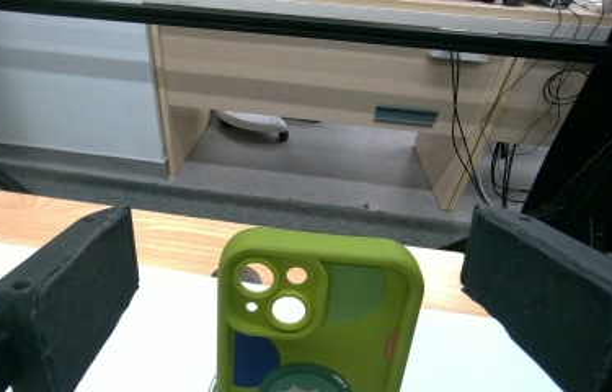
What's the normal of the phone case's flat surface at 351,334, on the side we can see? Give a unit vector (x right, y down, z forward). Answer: (0.03, 0.36, -0.93)
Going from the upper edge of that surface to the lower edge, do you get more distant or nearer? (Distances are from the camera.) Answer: More distant
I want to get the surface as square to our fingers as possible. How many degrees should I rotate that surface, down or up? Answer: Turn it 3° up
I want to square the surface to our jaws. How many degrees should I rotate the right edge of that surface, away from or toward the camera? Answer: Turn it 4° away from the camera
